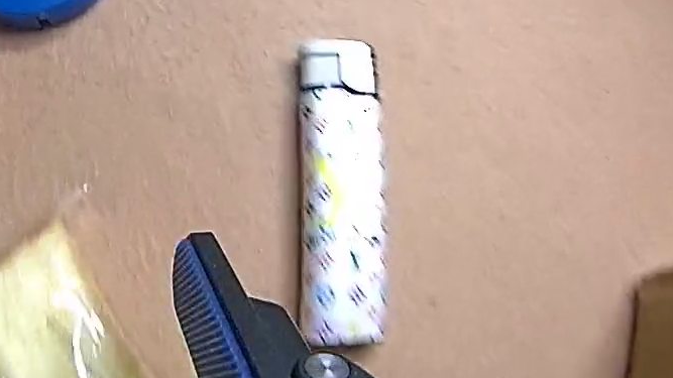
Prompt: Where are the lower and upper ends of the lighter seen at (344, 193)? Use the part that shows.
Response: (338, 347) and (337, 38)

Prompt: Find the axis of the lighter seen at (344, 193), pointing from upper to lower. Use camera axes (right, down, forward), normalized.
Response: x=0.02, y=0.98, z=-0.17

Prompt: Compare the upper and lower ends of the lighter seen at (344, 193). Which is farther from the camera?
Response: Upper.

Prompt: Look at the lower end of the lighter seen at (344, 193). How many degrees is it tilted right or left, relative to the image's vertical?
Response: 0°.

